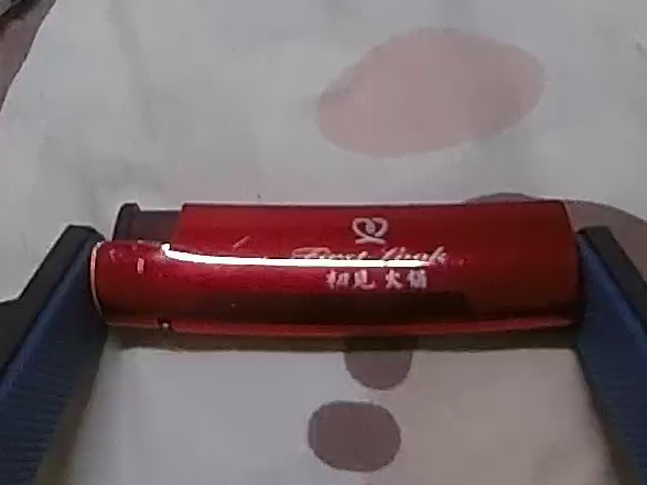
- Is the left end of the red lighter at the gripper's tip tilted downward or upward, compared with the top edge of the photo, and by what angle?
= 0 degrees.
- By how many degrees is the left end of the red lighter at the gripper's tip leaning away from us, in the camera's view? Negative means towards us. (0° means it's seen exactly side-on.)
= 0
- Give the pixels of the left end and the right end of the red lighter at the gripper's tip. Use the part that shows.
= (89, 266) and (581, 266)
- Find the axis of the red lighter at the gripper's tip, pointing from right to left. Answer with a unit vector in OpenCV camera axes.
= x=-1.00, y=0.00, z=0.02
